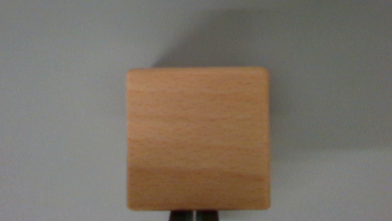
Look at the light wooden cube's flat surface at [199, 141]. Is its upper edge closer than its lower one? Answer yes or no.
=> Yes.
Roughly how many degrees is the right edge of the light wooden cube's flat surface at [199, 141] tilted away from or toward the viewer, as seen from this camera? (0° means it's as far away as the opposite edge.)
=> 2 degrees toward the viewer.
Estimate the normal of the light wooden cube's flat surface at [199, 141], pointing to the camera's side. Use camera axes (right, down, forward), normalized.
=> [-0.04, 0.10, -0.99]
